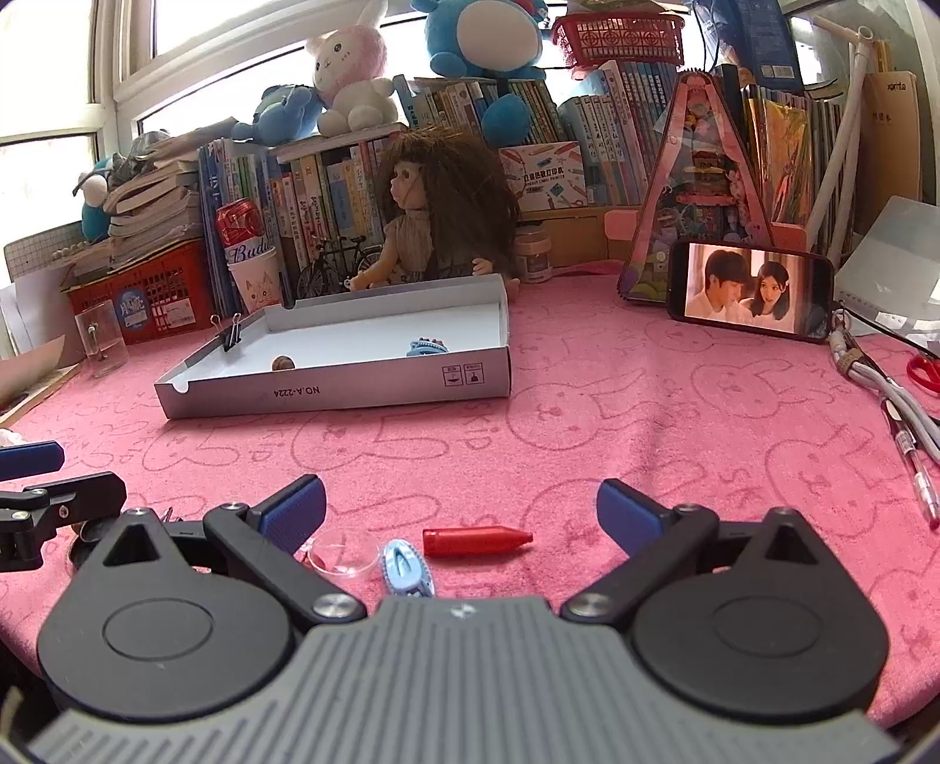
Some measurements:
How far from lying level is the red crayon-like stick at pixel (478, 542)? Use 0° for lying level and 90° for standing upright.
0 degrees
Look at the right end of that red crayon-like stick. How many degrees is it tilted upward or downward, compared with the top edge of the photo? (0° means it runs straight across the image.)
Upward by 3 degrees
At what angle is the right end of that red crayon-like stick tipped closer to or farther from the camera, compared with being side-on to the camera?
Closer to the camera by 5 degrees
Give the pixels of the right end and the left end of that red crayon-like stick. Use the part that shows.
(533, 538) and (422, 544)
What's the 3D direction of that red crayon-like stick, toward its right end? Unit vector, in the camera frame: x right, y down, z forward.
x=0.99, y=-0.09, z=-0.09
